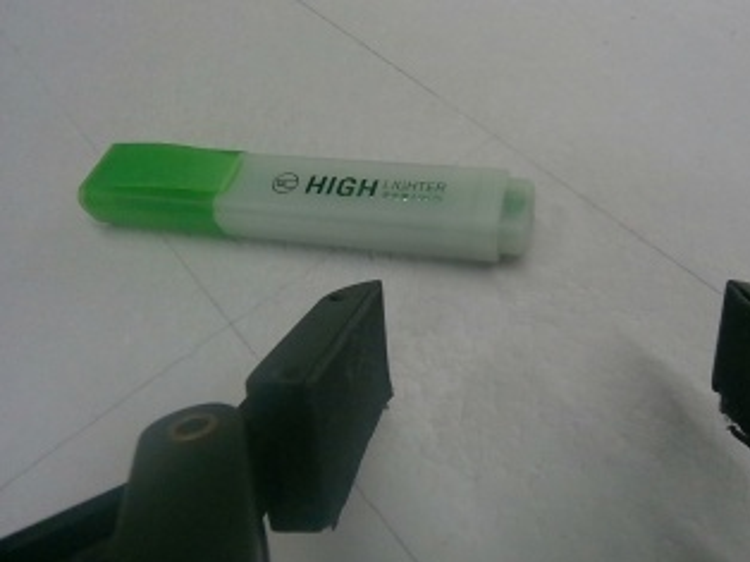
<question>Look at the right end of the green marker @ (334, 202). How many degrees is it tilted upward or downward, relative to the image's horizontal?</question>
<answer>Downward by 6°.</answer>
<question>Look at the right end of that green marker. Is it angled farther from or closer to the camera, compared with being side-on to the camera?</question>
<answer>Closer to the camera.</answer>
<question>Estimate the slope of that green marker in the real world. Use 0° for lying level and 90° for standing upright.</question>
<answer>0°.</answer>
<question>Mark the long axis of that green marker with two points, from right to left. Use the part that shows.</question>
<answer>(531, 224) and (79, 174)</answer>
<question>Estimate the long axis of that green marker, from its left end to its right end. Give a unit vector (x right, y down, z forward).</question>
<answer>(0.93, 0.12, -0.34)</answer>
